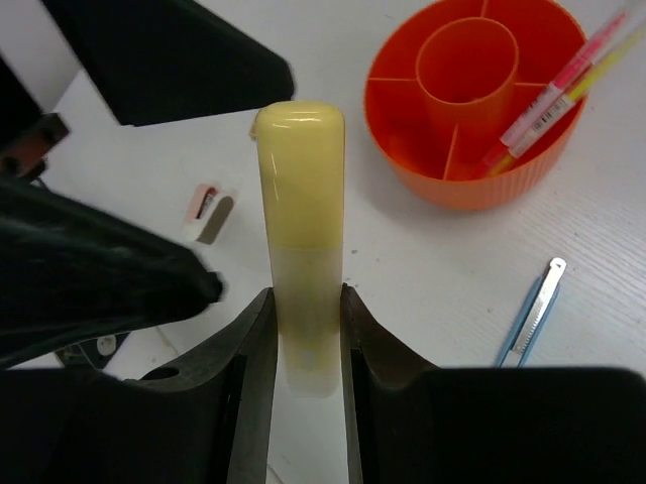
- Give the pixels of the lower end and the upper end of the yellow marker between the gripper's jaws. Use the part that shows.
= (311, 396) and (299, 101)
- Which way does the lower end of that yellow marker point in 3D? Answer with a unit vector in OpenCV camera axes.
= x=0.01, y=0.83, z=0.55
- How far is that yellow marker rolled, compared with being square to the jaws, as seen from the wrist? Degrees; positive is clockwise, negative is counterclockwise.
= 0
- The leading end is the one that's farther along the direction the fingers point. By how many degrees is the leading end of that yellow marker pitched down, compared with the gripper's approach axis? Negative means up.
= -74
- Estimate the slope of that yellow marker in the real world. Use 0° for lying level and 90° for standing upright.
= 42 degrees
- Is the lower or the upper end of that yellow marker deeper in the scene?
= Lower
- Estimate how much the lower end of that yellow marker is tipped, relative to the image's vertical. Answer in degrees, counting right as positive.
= 2
